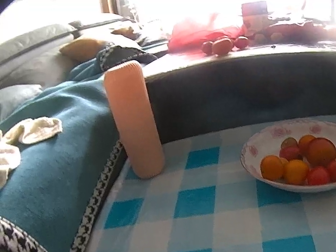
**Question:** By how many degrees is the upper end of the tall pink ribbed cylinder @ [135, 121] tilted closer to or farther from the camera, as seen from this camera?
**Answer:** 18° closer

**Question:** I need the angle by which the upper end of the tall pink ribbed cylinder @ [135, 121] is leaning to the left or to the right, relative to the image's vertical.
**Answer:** 17° left

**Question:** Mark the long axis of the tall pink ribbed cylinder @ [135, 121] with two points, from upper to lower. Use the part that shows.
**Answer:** [119, 65] and [154, 176]

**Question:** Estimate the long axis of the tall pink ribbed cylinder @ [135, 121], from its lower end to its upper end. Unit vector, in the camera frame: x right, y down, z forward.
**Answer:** x=-0.27, y=-0.89, z=-0.36

